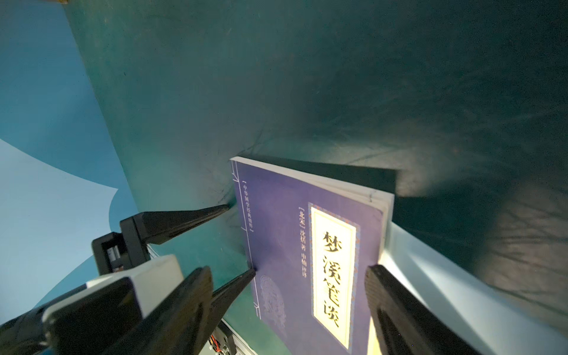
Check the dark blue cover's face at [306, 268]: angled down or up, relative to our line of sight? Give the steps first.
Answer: Normal (right, down, forward): x=-0.66, y=0.33, z=-0.68
Result: down
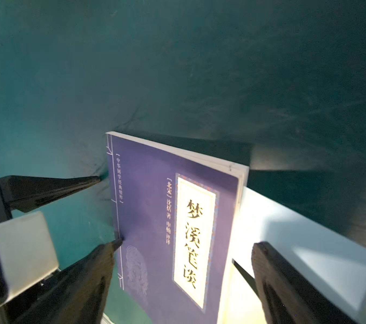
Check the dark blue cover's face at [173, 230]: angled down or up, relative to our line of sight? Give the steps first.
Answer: Normal (right, down, forward): x=-0.54, y=0.28, z=-0.79
Result: down
